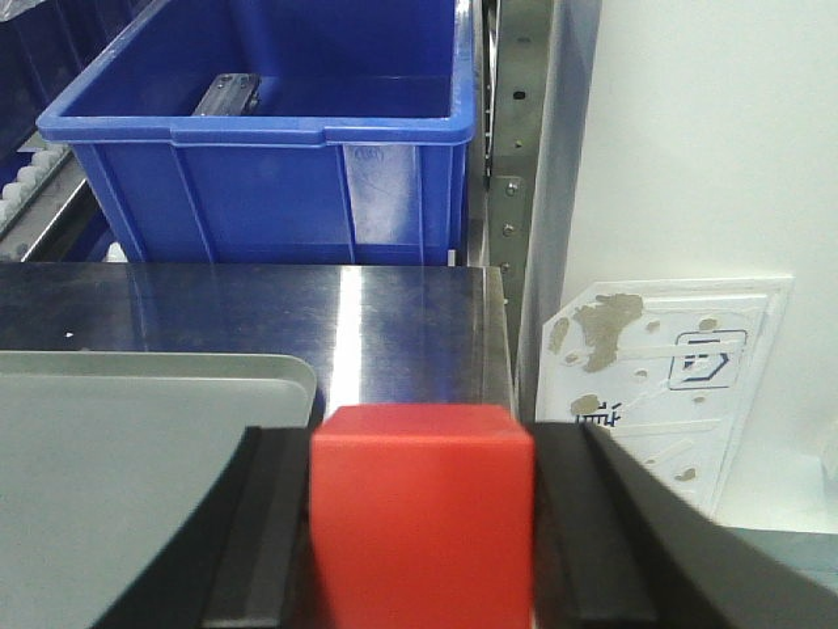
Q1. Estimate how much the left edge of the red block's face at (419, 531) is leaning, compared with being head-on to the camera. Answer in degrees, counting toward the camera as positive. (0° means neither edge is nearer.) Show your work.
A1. Normal (right, down, forward): (0.07, 0.17, -0.98)
Result: 5

